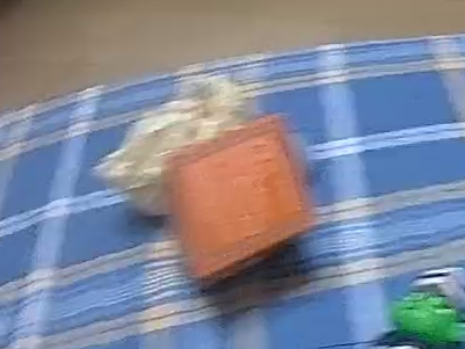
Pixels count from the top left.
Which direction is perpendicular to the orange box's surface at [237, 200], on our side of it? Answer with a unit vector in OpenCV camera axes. (0.04, -0.23, -0.97)
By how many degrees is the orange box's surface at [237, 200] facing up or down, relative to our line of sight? 12° up
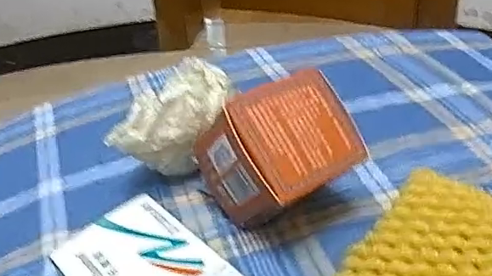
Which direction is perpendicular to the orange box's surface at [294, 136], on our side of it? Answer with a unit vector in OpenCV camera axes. (0.32, -0.36, -0.88)
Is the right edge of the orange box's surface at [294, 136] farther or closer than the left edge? Farther
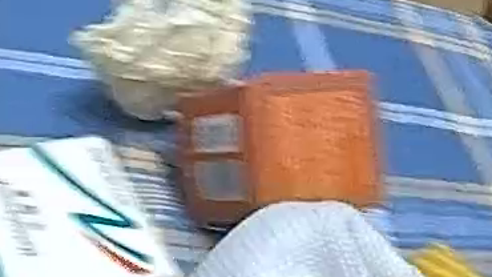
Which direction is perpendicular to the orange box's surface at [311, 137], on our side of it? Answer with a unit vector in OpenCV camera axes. (0.49, -0.09, -0.87)
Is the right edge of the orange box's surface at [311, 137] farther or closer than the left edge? Farther
